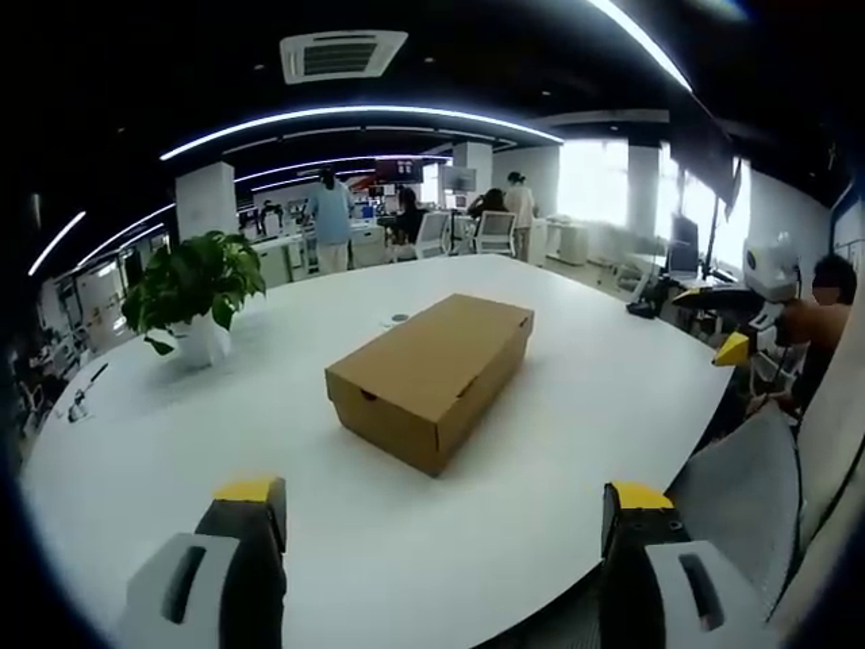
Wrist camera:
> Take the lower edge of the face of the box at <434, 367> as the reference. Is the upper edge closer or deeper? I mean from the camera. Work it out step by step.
Normal (right, down, forward): [-0.03, -0.91, -0.42]
Result: deeper
